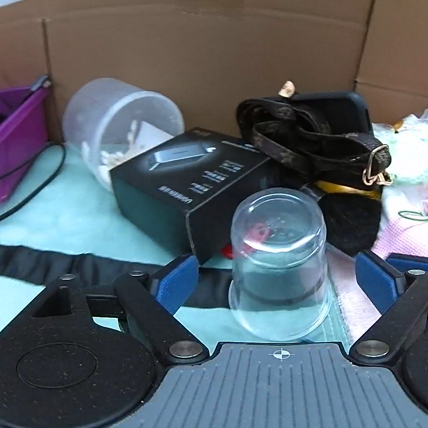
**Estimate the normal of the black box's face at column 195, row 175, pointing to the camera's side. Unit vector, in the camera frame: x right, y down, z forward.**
x=-0.14, y=-0.79, z=-0.60

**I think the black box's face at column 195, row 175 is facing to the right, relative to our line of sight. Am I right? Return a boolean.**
false

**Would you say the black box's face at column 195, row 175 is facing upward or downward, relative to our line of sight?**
upward

